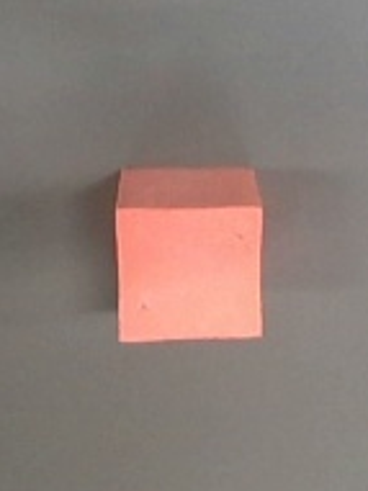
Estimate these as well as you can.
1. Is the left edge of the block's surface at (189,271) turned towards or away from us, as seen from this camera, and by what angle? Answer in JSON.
{"direction": "away", "degrees": 2}
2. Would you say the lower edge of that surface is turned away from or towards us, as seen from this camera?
away
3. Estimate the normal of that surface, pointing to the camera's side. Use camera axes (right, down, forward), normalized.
(-0.03, 0.30, -0.95)
